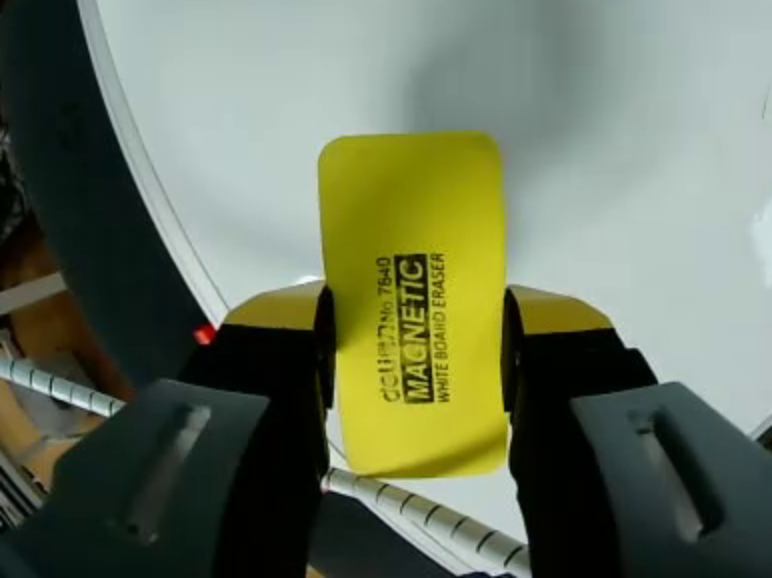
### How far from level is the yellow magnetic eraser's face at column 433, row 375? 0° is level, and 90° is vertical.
5 deg

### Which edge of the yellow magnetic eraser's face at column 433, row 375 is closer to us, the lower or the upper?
upper

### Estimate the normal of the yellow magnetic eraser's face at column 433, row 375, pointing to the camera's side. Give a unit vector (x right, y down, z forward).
x=-0.10, y=0.30, z=-0.95

